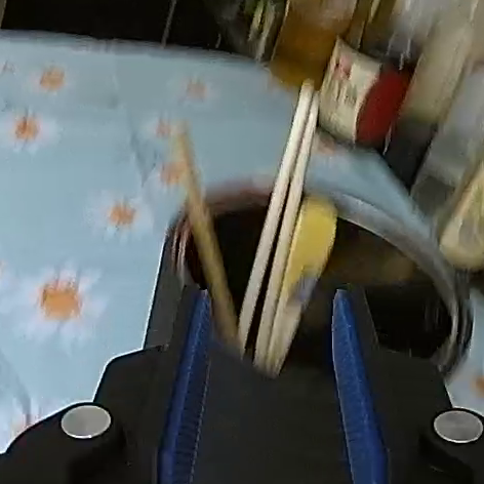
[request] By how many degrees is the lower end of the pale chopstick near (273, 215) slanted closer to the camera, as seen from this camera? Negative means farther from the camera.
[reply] -4
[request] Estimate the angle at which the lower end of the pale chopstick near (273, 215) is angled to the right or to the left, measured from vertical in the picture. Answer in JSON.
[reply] {"direction": "left", "degrees": 15}
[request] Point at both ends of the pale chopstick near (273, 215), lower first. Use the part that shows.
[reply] (238, 348) and (308, 82)
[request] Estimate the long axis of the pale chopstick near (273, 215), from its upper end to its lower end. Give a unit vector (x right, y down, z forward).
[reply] [-0.25, 0.96, 0.12]
